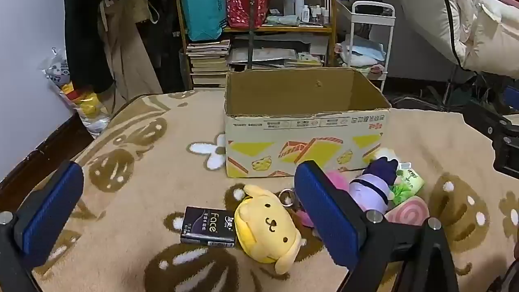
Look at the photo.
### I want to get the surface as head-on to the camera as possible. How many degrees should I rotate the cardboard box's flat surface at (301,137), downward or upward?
turn it 40° upward

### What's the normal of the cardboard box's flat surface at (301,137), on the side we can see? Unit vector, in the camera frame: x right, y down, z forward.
x=0.07, y=0.66, z=-0.75

